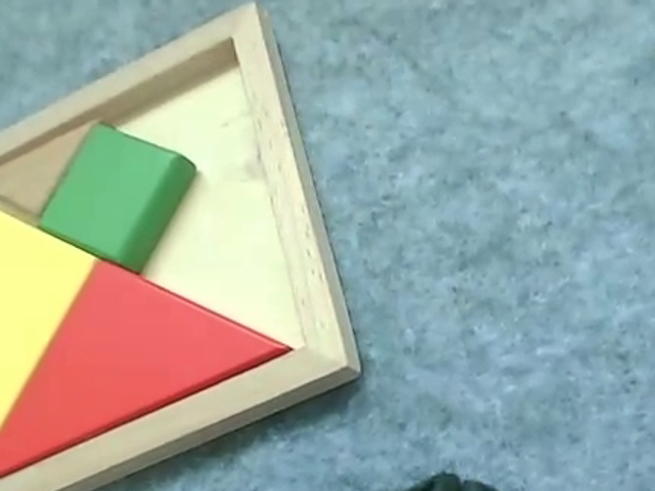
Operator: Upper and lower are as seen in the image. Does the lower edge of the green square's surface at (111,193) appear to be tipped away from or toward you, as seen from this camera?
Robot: Toward me
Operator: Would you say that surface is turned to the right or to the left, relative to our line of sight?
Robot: To the left
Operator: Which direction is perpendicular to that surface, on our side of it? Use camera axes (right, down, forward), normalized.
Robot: [-0.45, -0.40, -0.80]
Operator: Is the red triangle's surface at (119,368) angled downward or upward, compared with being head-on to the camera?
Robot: Upward
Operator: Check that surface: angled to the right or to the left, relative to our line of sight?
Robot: To the left
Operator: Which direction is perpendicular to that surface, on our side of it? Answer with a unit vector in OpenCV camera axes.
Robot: [-0.47, -0.41, -0.78]
